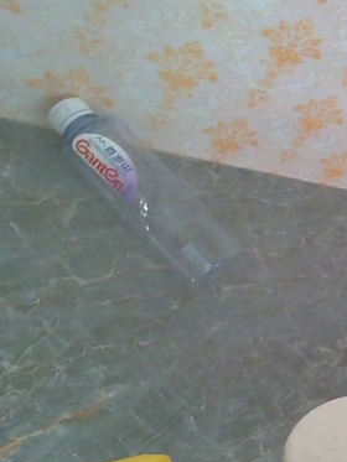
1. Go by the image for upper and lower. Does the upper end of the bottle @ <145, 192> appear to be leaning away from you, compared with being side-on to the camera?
yes
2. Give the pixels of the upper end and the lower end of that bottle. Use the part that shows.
<60, 101> and <217, 269>
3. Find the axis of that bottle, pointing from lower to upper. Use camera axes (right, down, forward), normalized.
x=-0.65, y=-0.74, z=0.16
